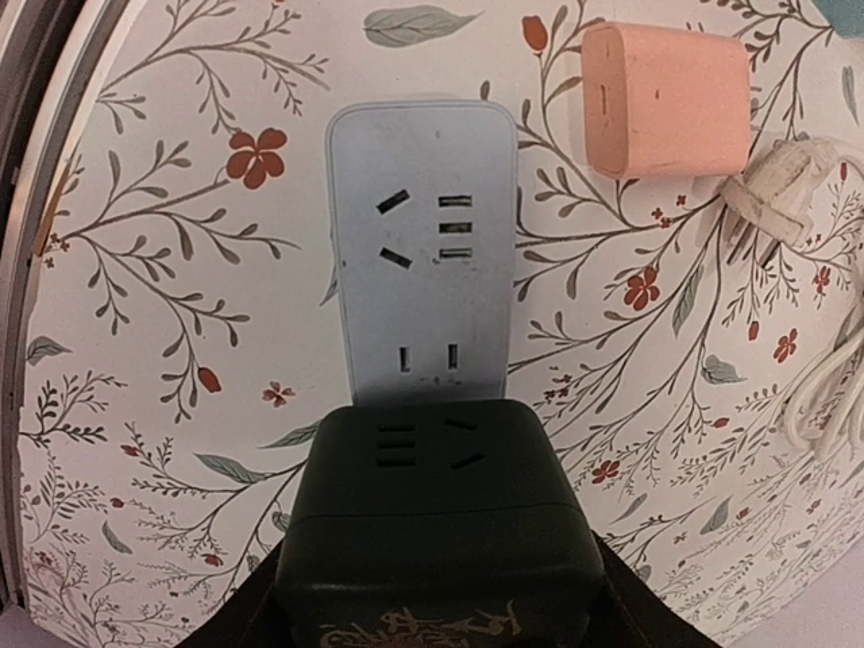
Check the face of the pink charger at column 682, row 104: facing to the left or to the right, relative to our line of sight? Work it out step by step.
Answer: Normal (right, down, forward): x=0.09, y=0.46, z=-0.88
Result: Right
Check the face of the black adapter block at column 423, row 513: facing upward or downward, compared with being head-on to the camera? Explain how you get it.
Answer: Normal (right, down, forward): x=-0.04, y=-0.92, z=-0.38
Result: Up
